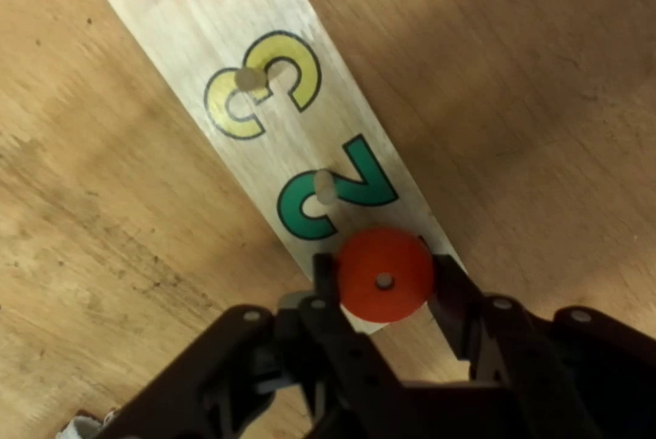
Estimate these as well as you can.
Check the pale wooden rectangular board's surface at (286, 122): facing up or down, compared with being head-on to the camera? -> down
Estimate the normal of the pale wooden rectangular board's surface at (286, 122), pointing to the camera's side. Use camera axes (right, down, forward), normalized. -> (0.03, 0.35, -0.94)
